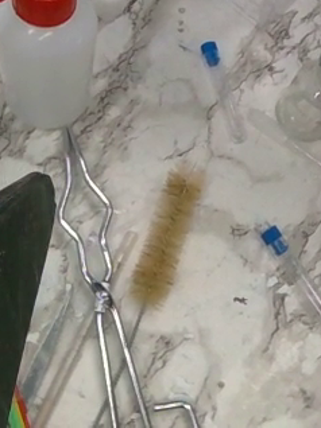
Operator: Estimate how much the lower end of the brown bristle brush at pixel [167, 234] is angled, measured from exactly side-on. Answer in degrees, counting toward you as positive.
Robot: 12
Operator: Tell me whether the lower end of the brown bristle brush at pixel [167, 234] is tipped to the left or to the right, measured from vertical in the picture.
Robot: left
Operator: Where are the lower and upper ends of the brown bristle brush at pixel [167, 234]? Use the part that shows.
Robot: [142, 305] and [190, 167]
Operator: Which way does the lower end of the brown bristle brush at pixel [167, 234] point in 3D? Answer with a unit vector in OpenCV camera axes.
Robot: (-0.32, 0.92, -0.24)
